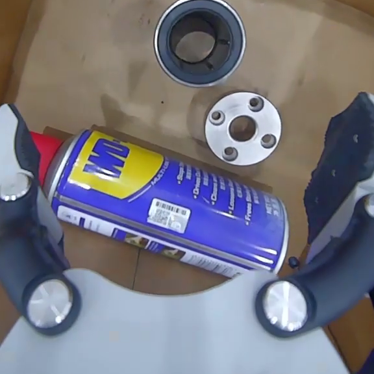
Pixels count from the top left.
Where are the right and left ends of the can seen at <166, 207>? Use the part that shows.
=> <286, 250> and <50, 164>
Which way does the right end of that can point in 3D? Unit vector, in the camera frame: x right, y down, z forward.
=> [0.93, 0.33, 0.17]
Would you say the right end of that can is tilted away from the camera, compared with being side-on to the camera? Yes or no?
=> yes
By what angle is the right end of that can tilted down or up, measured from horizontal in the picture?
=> down by 20°
